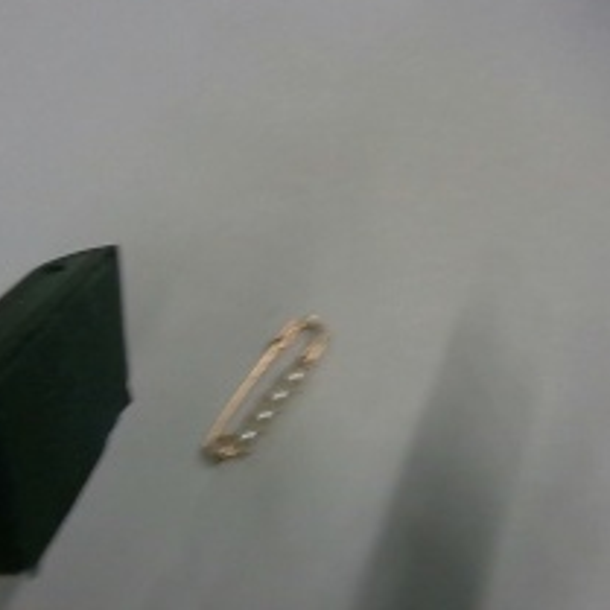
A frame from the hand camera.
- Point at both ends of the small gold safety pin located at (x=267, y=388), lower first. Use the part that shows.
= (x=212, y=460) and (x=320, y=319)
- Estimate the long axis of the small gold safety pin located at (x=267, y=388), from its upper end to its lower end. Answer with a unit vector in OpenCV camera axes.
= x=-0.55, y=0.69, z=-0.46
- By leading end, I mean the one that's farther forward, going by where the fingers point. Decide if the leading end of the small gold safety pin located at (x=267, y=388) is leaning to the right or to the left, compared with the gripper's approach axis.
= To the right
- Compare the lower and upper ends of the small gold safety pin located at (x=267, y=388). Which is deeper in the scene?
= The upper end
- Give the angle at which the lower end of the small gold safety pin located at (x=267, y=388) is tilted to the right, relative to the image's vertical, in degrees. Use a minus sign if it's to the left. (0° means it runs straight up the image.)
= -38
